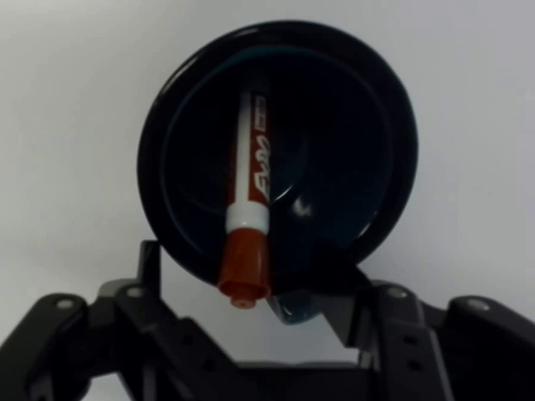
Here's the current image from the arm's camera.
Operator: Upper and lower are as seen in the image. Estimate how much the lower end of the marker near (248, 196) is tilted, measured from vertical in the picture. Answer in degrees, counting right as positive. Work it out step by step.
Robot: Ends: lower (243, 308); upper (253, 81)
Result: -2
